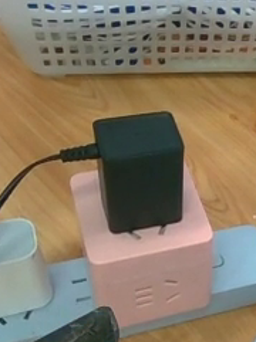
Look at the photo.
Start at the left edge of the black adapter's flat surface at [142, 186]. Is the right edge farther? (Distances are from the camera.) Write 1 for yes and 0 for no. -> 1
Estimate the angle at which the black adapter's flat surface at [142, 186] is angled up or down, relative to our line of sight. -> down by 46 deg
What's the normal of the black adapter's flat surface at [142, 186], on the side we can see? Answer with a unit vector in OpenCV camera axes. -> (0.16, 0.69, -0.70)
